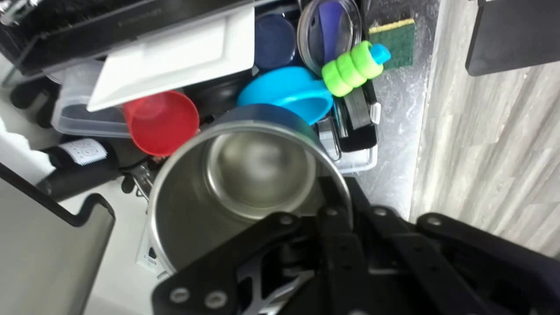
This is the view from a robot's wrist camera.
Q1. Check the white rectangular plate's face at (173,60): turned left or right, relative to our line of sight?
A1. Left

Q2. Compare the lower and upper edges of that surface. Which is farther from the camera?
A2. Upper

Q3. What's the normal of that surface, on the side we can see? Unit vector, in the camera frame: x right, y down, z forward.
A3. (-0.30, -0.50, -0.81)

